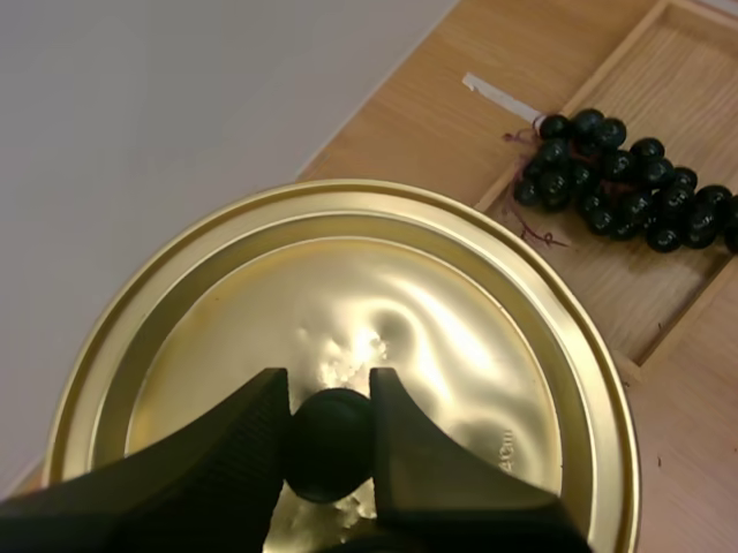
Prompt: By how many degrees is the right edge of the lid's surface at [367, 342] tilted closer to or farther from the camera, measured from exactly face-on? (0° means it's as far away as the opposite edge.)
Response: Closer by 6 degrees.

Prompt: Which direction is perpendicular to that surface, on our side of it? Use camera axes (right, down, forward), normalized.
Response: [-0.10, -0.19, -0.98]

